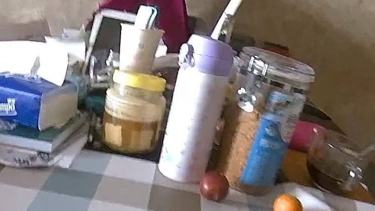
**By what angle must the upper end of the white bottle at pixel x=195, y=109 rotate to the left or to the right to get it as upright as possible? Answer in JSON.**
{"turn": "right", "degrees": 2}

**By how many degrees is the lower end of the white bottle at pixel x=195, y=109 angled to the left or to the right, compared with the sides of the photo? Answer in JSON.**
{"direction": "left", "degrees": 12}

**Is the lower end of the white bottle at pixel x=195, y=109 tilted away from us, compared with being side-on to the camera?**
yes

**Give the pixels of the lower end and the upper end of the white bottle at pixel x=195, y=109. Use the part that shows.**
x=179, y=181 and x=210, y=37

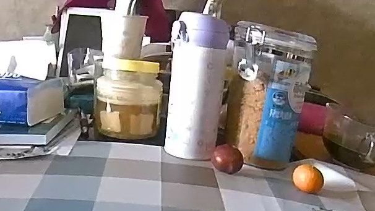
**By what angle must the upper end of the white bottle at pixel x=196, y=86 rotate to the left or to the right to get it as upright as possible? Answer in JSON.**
{"turn": "right", "degrees": 1}

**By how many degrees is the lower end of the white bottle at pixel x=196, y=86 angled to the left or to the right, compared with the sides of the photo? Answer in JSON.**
{"direction": "left", "degrees": 5}

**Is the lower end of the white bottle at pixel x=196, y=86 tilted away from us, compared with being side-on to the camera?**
yes

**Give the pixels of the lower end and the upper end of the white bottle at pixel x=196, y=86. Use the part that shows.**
x=188, y=159 and x=202, y=13

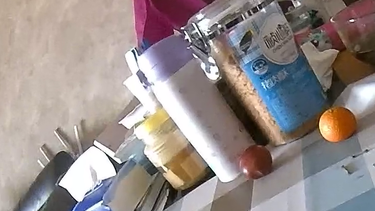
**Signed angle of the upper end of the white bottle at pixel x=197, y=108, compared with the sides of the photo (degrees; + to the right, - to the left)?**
-34

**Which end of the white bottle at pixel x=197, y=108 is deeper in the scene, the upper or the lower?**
lower

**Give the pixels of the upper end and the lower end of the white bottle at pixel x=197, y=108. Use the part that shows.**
x=155, y=43 and x=242, y=173

